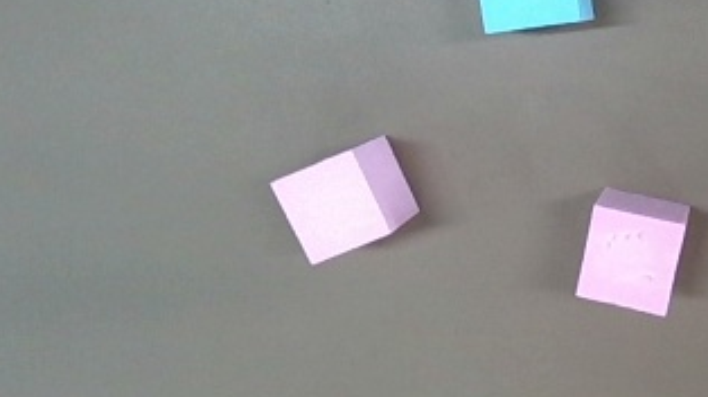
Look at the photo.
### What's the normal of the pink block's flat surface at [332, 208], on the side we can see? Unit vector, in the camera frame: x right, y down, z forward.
x=-0.39, y=0.20, z=-0.90

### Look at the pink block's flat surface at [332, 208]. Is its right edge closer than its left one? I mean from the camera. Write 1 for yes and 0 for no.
1

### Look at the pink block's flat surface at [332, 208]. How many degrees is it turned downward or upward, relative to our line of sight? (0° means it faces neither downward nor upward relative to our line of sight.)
13° down.

